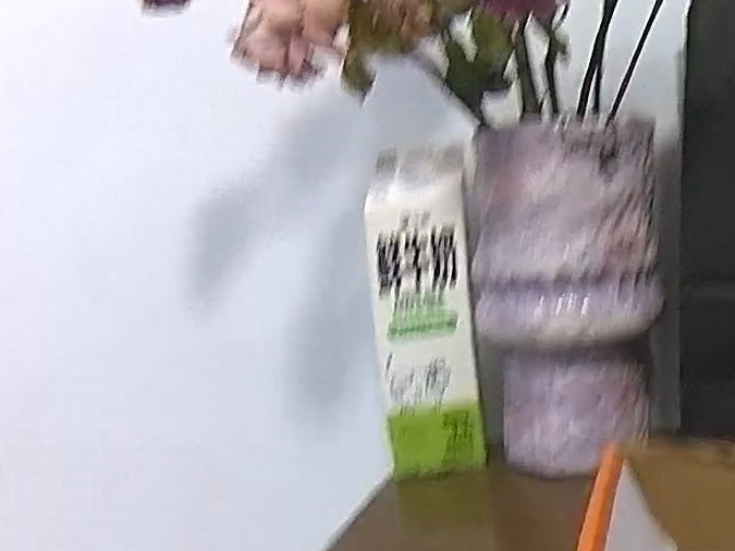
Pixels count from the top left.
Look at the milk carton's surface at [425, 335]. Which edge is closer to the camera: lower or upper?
the upper edge
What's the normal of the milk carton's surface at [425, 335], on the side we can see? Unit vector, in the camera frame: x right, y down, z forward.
(-0.19, 0.10, -0.98)
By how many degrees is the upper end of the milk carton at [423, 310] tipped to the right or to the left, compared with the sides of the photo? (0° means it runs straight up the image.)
to the left by 6°
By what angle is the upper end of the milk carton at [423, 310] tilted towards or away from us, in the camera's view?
towards us by 7°
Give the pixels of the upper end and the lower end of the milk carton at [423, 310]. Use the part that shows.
[412, 148] and [445, 472]
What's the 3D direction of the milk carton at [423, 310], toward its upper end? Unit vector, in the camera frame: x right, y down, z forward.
(-0.14, -0.99, -0.07)
